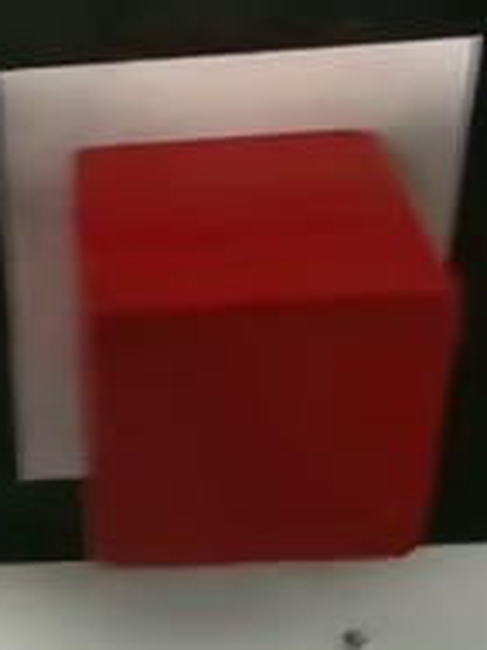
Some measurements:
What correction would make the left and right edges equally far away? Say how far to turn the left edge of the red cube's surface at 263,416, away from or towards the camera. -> turn it away from the camera by 13°
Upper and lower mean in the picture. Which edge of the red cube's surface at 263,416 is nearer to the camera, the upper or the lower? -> the upper edge
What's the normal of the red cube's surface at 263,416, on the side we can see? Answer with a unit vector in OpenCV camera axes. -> x=0.17, y=0.56, z=-0.81
